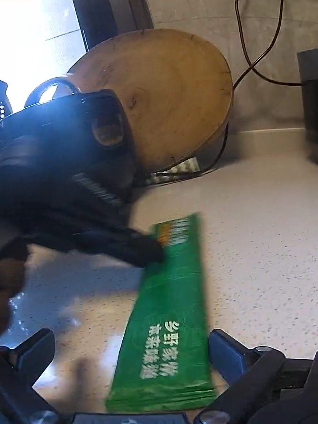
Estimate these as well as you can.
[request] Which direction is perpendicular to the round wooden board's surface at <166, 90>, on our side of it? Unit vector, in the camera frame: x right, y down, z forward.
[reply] [-0.26, 0.05, -0.97]
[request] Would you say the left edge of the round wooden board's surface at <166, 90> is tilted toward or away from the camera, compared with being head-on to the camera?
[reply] away from the camera
